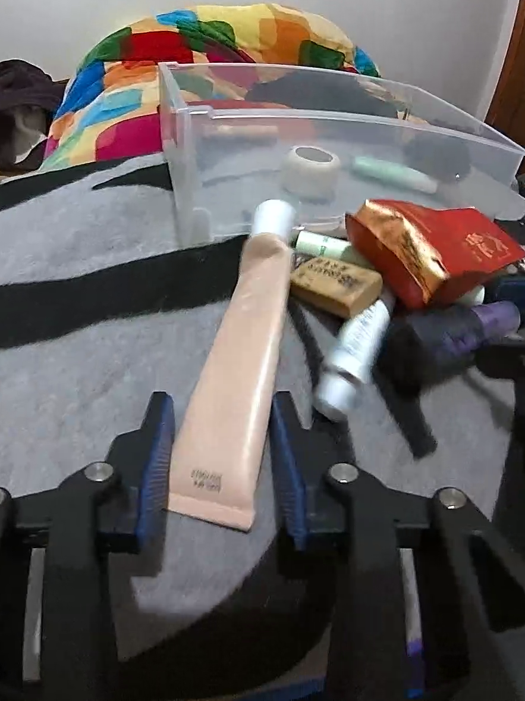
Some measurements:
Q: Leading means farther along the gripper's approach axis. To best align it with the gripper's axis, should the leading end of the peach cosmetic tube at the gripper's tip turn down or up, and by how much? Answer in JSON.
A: {"turn": "down", "degrees": 35}
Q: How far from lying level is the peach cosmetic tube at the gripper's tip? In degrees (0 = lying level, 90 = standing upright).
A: 4°
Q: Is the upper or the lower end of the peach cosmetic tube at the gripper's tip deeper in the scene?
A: the upper end
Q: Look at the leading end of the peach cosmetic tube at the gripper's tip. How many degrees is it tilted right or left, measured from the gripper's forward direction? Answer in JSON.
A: {"direction": "right", "degrees": 16}
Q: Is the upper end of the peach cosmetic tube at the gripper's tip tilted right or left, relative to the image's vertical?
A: right
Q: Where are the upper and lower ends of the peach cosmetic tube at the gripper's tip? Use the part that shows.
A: (272,232) and (202,523)
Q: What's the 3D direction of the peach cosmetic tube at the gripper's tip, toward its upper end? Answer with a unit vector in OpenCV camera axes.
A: x=0.16, y=-0.81, z=0.56
